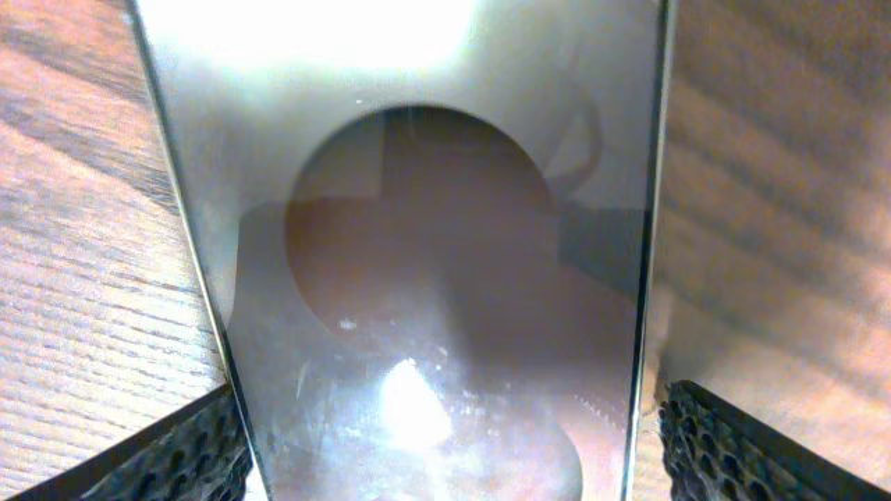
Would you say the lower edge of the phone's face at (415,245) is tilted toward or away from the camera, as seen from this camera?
away
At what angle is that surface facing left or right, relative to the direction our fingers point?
2 degrees right
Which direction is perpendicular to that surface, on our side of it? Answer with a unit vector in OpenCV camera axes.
x=0.03, y=0.32, z=-0.95
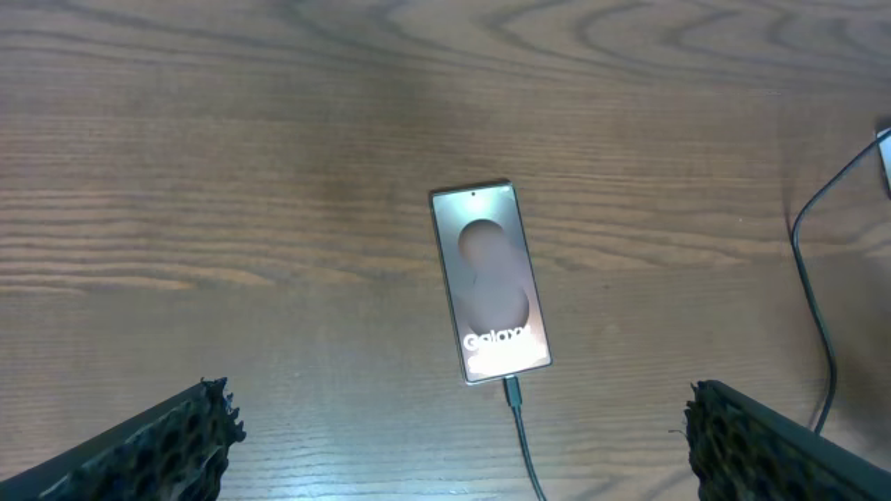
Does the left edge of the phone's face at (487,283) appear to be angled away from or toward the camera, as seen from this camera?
toward
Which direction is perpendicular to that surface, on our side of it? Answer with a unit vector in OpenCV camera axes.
x=0.14, y=-0.16, z=-0.98
